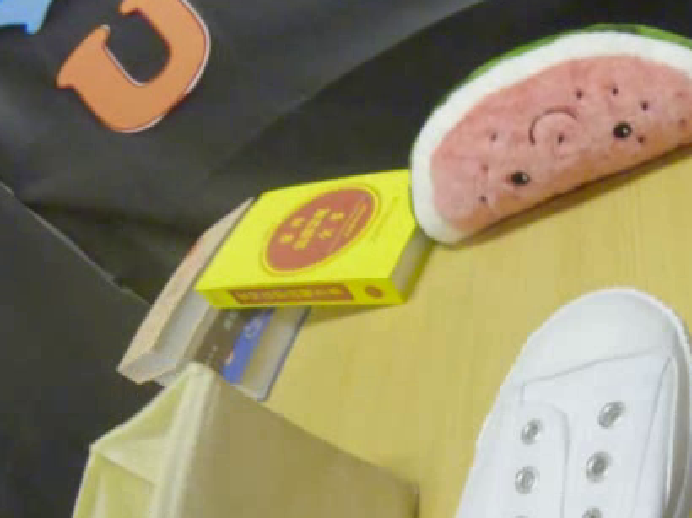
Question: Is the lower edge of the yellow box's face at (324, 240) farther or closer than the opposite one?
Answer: Closer.

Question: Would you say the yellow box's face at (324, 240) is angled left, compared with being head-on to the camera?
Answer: Yes.

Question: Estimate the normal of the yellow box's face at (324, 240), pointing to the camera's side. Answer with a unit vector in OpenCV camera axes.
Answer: [-0.46, -0.65, -0.60]

